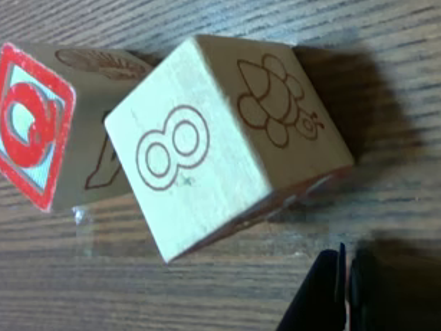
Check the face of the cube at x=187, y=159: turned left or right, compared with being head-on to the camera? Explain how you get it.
Normal (right, down, forward): (-0.63, 0.17, -0.76)
Result: Left
